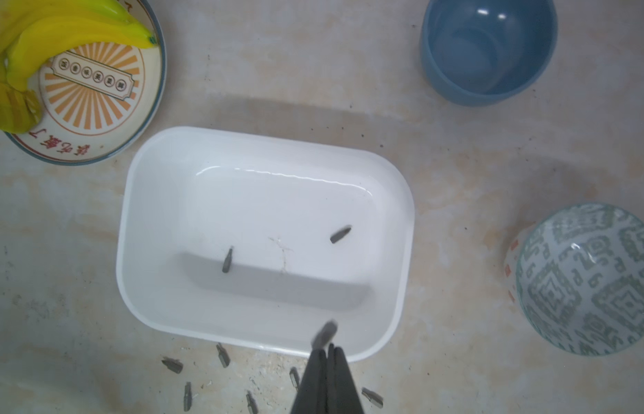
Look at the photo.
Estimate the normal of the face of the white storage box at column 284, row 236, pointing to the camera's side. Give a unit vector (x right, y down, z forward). (-0.07, -0.03, -1.00)
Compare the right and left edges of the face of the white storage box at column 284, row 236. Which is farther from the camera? left
